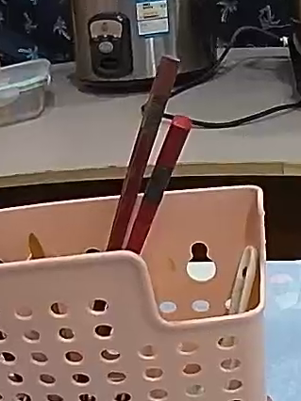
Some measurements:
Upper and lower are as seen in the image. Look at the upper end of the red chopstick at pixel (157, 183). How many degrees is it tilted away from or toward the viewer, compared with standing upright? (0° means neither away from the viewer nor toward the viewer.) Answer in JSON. {"direction": "toward", "degrees": 22}
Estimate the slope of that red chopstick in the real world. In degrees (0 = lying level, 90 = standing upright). 59°
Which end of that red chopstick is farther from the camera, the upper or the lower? lower
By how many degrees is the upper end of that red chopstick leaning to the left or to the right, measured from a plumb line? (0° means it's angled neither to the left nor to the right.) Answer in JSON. {"direction": "right", "degrees": 23}
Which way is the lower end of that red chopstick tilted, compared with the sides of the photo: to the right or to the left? left
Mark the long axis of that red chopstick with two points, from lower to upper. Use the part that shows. (131, 252) and (184, 115)
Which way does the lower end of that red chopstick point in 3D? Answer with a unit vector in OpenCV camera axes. (-0.25, 0.68, 0.69)
